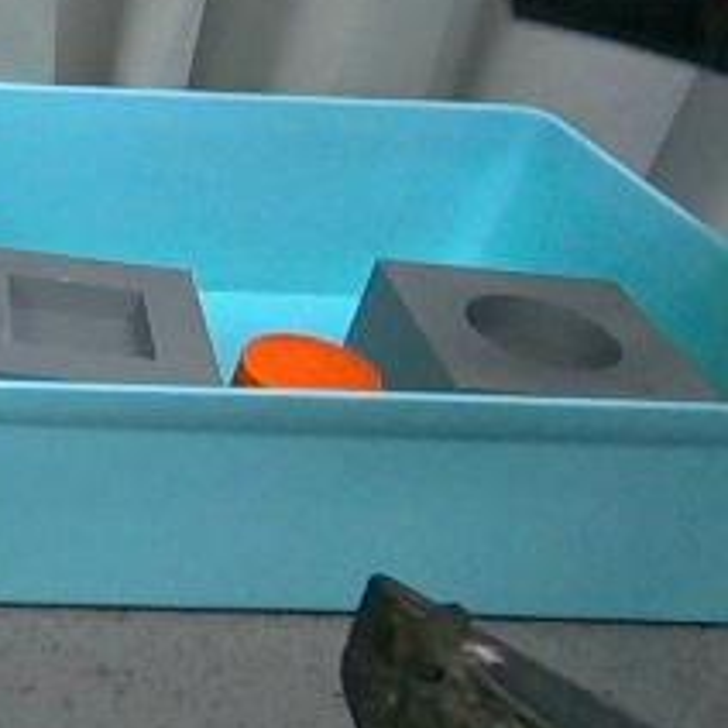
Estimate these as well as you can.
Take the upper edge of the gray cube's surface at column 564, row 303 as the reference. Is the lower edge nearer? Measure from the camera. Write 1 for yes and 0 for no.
1
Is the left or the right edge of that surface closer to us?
left
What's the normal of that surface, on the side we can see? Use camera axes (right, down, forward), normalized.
x=0.30, y=-0.82, z=-0.49
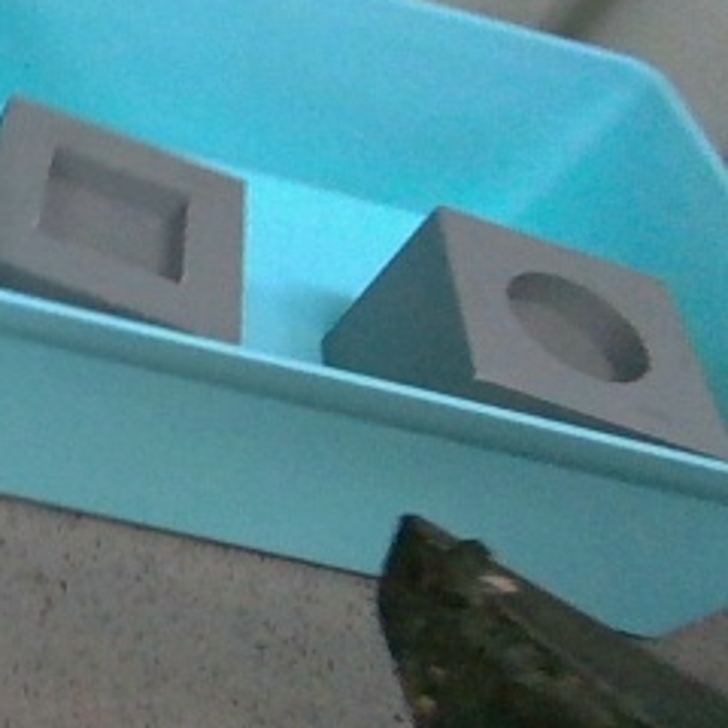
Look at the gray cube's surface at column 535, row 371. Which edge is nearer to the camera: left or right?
left
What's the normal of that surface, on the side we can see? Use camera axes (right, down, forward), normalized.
x=0.52, y=-0.65, z=-0.55
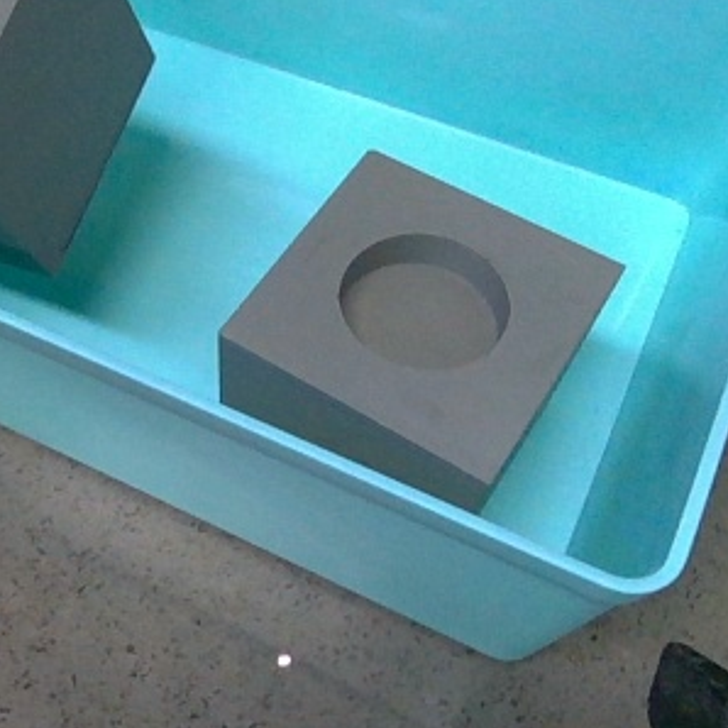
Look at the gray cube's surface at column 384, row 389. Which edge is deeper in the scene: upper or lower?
upper
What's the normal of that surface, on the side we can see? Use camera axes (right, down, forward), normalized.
x=0.11, y=-0.55, z=-0.83
